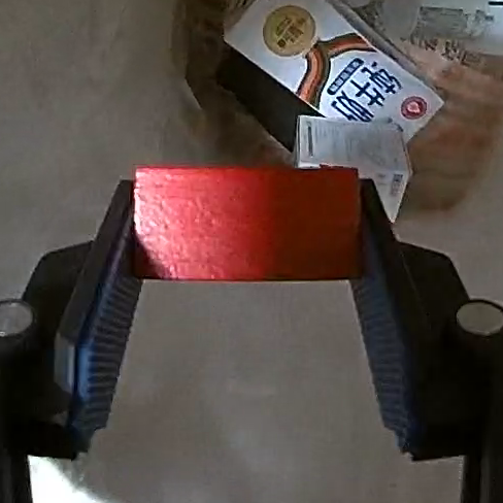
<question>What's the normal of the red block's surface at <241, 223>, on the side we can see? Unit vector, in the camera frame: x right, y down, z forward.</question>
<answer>x=-0.01, y=0.12, z=-0.99</answer>
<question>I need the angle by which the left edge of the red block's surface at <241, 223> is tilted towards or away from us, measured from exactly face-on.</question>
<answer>2 degrees away from us</answer>
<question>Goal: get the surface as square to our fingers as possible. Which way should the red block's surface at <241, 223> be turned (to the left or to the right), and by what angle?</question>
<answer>turn it 2 degrees to the right</answer>
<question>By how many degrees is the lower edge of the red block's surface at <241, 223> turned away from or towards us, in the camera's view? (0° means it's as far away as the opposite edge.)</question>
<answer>4 degrees away from us</answer>
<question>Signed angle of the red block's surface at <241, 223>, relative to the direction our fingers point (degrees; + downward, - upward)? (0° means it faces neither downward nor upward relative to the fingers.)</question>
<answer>-27</answer>
